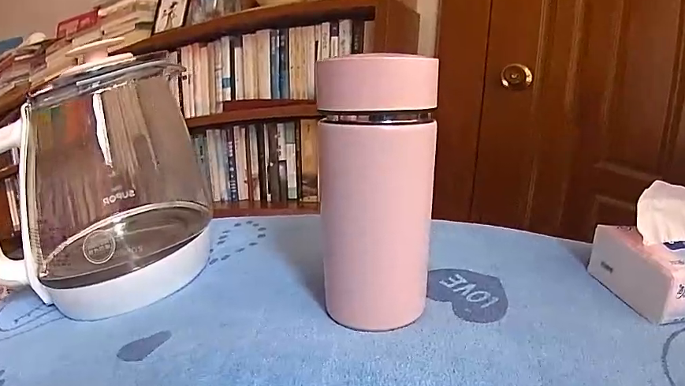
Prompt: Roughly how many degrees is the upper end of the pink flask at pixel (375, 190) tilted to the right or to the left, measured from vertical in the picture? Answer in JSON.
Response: {"direction": "none", "degrees": 0}

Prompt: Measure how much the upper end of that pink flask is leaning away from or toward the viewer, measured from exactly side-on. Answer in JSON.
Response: {"direction": "toward", "degrees": 17}

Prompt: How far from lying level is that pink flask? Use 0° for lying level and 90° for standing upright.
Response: 88 deg.

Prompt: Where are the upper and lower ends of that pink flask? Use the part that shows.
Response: (376, 53) and (376, 330)

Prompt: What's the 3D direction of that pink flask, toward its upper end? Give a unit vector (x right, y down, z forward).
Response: [-0.05, -0.96, -0.27]

